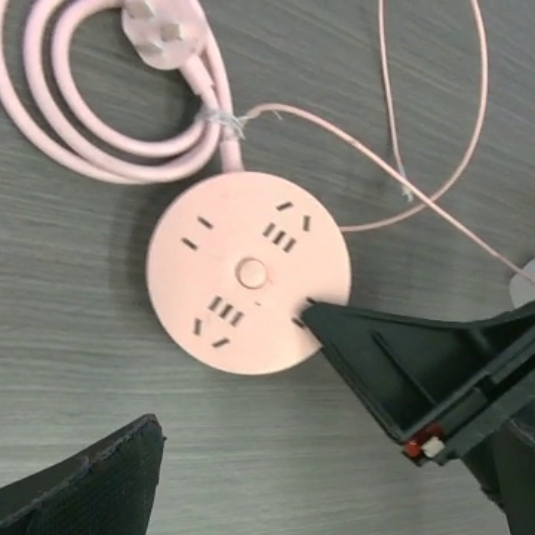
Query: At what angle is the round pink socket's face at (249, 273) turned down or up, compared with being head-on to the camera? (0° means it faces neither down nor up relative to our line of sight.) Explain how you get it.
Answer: Normal (right, down, forward): (0.16, -0.08, -0.98)
Result: up by 4°
